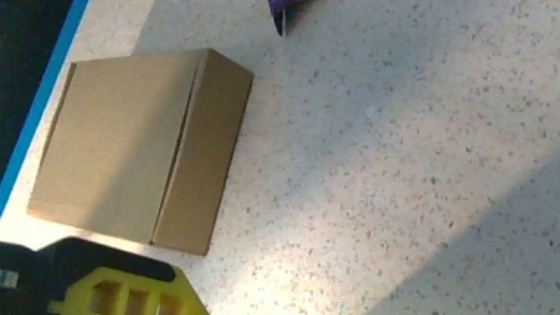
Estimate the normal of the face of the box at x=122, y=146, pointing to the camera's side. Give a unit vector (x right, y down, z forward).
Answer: x=-0.73, y=-0.30, z=-0.61
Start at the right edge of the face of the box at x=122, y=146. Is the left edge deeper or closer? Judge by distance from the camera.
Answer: deeper
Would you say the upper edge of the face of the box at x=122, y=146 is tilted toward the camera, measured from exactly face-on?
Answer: no
